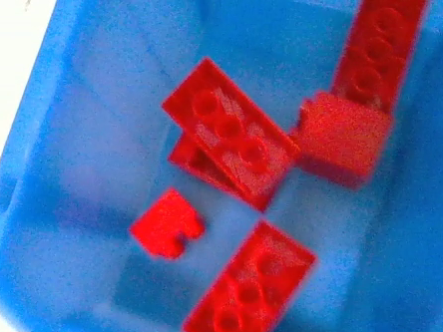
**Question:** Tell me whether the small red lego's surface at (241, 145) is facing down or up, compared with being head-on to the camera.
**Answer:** up

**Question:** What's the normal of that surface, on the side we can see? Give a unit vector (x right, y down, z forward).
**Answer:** (-0.19, -0.12, -0.97)

